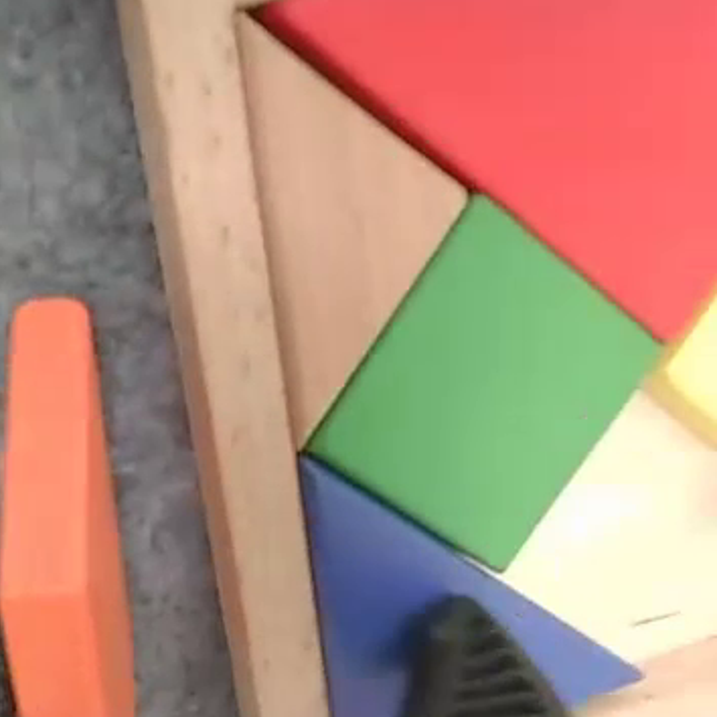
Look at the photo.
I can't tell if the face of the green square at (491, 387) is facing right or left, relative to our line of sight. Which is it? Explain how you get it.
Normal (right, down, forward): x=0.51, y=0.17, z=-0.84
Result: right
